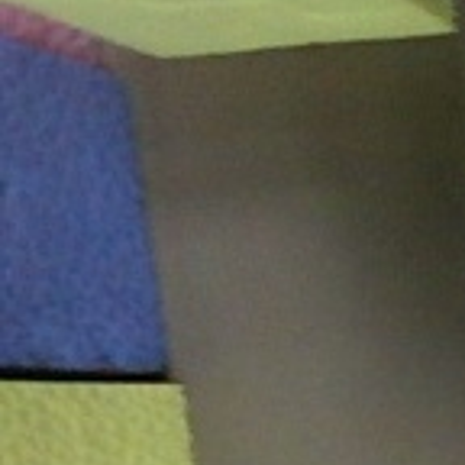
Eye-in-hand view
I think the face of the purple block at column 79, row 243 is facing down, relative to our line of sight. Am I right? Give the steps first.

Normal (right, down, forward): [0.80, -0.13, -0.59]
Result: no

